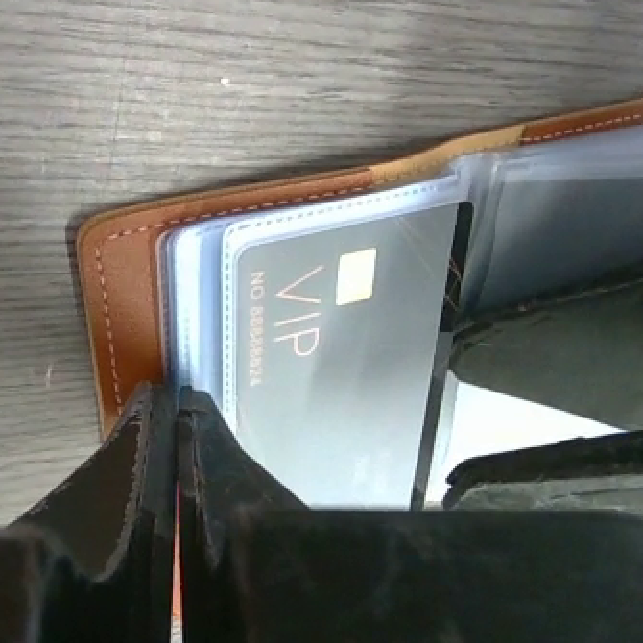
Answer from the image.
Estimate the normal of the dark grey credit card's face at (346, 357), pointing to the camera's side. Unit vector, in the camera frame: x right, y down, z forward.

[0.53, 0.41, -0.74]

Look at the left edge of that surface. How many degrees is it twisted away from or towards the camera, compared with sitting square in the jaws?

towards by 23°

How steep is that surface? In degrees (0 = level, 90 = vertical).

2°

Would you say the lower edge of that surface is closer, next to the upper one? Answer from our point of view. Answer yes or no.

no

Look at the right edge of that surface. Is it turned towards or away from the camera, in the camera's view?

away

